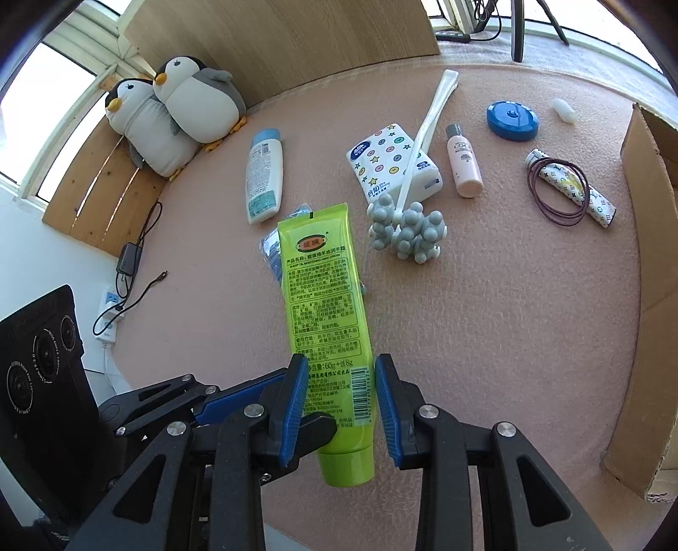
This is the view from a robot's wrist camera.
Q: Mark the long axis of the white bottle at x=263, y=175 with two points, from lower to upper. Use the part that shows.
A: x=263, y=223 and x=265, y=128
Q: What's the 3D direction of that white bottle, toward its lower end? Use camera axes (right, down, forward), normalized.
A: x=0.15, y=0.92, z=-0.36
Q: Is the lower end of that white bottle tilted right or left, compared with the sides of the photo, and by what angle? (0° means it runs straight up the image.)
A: 1° left.
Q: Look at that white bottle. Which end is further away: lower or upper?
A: Upper.
